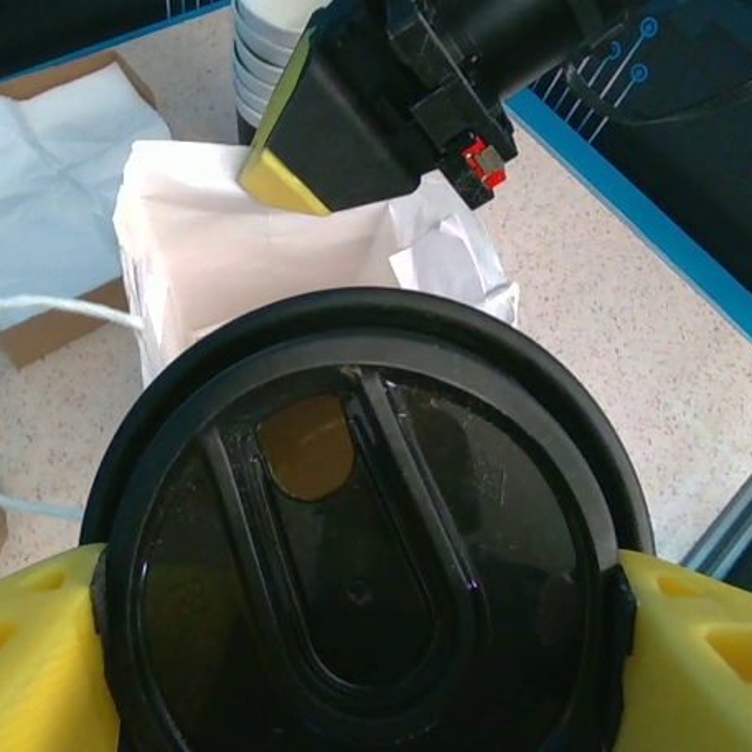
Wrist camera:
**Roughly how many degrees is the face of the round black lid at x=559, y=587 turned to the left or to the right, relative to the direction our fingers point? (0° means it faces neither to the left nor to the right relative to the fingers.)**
2° right

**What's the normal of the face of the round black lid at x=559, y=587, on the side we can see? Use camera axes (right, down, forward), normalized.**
[0.05, -0.09, -0.99]

